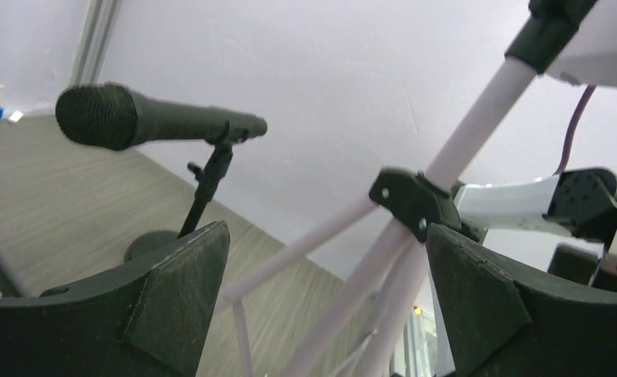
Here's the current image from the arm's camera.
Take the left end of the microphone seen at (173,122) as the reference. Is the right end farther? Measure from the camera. yes
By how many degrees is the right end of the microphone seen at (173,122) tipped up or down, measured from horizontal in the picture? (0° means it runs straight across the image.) down by 4 deg
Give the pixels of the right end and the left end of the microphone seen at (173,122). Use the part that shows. (266,128) and (55,113)
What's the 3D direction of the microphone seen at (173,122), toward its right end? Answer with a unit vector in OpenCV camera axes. x=0.37, y=-0.13, z=0.92
